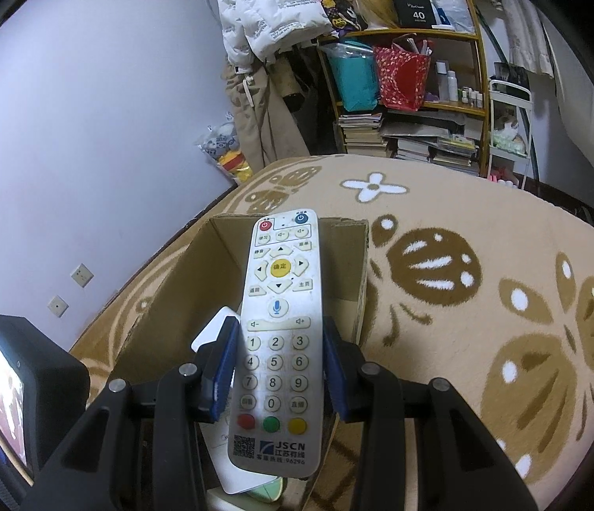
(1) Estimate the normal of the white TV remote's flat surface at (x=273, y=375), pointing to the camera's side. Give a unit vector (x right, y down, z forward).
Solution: x=-0.23, y=-0.53, z=-0.82
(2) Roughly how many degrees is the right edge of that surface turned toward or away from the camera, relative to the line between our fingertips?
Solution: 17° toward the camera.
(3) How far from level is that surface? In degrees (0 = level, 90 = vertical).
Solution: 11°.
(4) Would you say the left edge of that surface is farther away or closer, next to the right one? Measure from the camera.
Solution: Farther away.
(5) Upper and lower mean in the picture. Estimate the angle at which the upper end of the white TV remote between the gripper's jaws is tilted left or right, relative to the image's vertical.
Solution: 3° right.
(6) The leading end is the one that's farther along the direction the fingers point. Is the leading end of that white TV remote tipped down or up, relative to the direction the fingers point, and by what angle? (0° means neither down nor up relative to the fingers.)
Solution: 43° up.
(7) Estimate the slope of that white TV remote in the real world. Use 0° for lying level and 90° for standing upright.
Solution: 10°.
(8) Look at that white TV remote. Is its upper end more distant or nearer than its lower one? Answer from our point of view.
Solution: More distant.
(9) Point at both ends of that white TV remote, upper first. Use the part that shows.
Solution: (x=284, y=208) and (x=272, y=477)
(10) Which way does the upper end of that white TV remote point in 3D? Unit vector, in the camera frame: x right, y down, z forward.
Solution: x=0.00, y=-0.84, z=0.55
